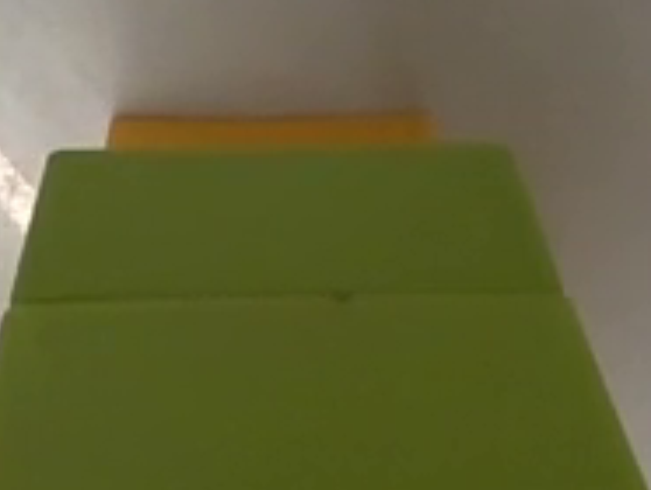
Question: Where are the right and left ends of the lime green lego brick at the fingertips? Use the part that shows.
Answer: column 555, row 223 and column 17, row 222

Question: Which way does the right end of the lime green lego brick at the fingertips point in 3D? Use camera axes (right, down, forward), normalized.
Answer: x=1.00, y=0.00, z=-0.01

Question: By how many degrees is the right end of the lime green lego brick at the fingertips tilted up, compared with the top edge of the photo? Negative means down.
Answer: 0

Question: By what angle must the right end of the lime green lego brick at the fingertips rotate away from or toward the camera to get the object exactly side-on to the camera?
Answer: turn it 2 degrees away from the camera

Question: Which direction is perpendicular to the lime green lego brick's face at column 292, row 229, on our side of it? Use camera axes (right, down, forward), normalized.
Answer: x=0.00, y=-0.86, z=-0.51

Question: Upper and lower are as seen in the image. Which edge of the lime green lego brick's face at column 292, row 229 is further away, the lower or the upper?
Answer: the upper edge

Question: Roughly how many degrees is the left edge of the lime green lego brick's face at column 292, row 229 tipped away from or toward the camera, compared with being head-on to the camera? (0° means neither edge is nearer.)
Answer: 2 degrees away from the camera

